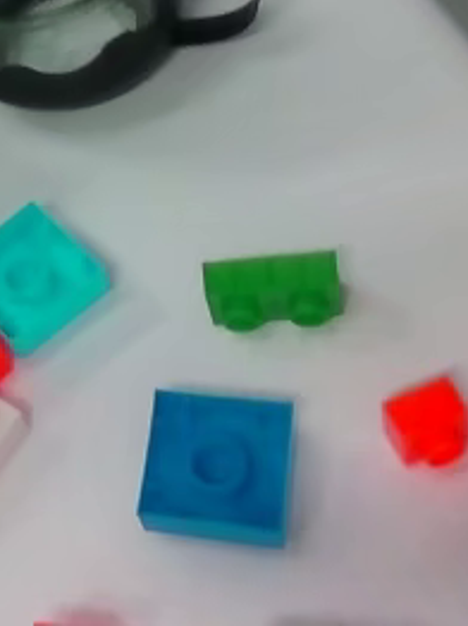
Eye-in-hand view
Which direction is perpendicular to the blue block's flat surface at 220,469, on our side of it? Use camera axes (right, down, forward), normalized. [-0.12, -0.51, -0.85]
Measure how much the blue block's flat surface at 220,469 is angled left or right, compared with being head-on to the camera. 8 degrees left.
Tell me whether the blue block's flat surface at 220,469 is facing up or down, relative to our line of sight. Up.
